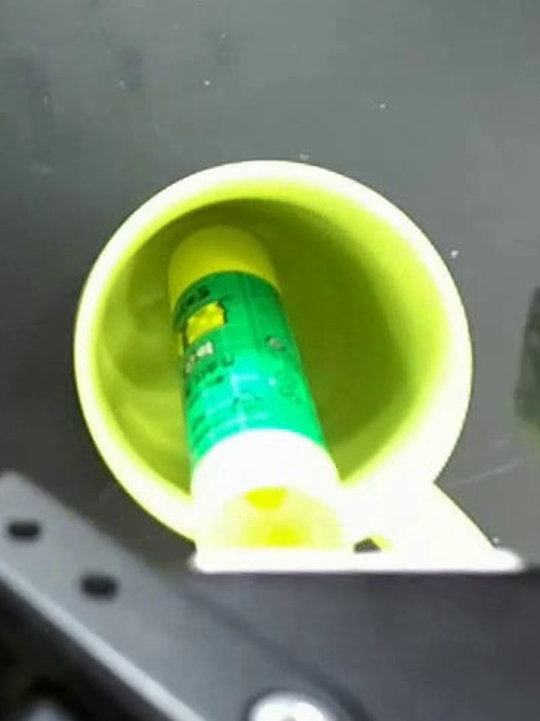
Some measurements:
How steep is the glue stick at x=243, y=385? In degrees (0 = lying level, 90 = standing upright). 58 deg
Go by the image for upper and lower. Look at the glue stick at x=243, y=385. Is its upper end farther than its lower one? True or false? true
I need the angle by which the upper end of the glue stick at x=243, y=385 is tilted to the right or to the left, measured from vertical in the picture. 9 deg to the left
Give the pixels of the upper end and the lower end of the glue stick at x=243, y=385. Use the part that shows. x=216, y=226 and x=271, y=555
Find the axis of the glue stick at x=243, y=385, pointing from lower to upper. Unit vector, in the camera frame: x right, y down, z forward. [-0.11, -0.59, 0.80]
